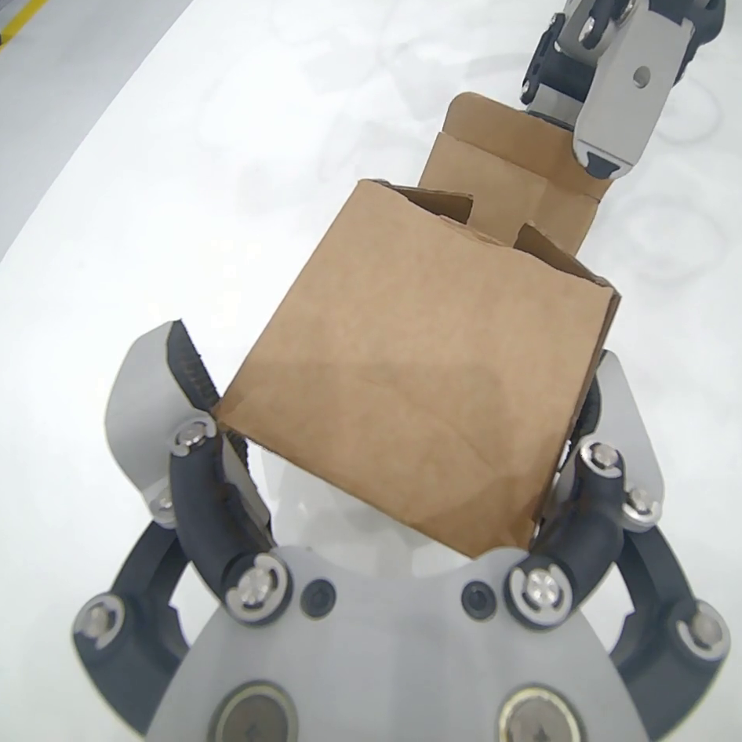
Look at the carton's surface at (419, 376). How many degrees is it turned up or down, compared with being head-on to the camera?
up by 12 degrees
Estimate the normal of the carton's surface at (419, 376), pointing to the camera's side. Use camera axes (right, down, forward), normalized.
(-0.02, -0.22, -0.97)
